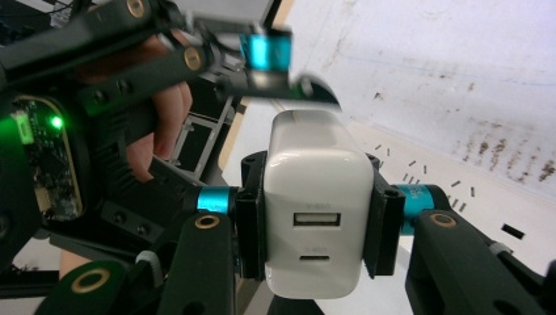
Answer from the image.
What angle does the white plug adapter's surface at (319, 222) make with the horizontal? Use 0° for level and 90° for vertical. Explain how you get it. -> Normal (right, down, forward): x=0.00, y=0.34, z=-0.94
Up: x=-0.78, y=-0.23, z=-0.58
Result: 62 degrees
